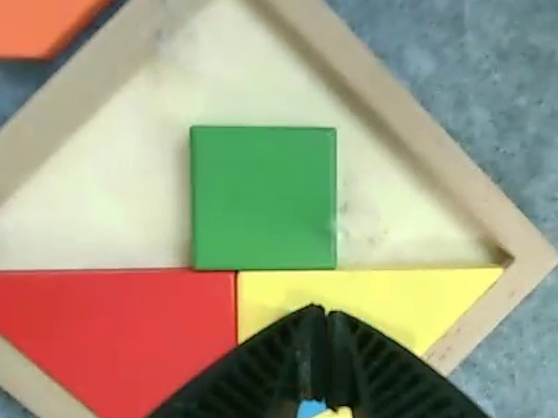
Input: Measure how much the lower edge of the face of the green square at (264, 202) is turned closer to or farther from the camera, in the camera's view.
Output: 4 deg farther.
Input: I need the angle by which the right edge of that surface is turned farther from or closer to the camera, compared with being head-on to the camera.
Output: 4 deg closer.
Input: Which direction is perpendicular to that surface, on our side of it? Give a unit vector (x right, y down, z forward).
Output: (-0.04, 0.08, -1.00)
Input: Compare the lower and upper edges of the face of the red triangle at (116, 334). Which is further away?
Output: Lower.
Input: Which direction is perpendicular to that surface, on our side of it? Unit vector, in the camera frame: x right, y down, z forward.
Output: (-0.03, 0.07, -1.00)
